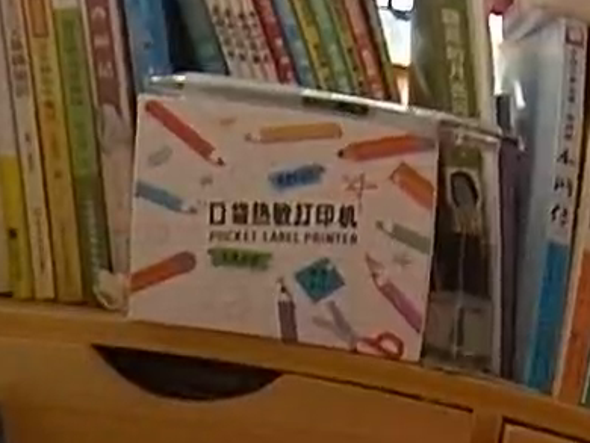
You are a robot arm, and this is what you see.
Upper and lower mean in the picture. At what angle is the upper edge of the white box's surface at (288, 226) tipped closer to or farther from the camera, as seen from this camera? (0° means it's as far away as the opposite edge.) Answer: farther by 2 degrees
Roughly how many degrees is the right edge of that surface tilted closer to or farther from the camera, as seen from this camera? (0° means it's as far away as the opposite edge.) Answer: farther by 3 degrees
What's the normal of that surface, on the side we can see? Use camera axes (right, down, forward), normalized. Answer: [0.06, -0.04, -1.00]
